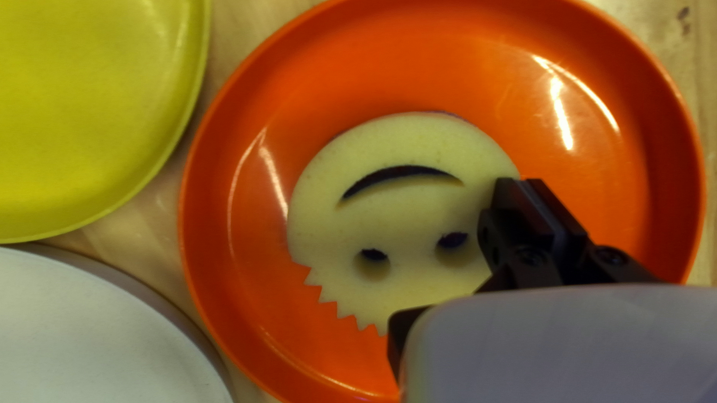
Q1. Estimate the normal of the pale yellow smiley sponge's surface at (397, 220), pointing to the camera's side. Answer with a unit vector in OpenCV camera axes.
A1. [-0.04, 0.42, -0.91]

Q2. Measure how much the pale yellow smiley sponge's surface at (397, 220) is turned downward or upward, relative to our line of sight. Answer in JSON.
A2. {"direction": "down", "degrees": 27}

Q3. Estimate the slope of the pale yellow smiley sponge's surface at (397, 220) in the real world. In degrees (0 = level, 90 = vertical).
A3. 4°

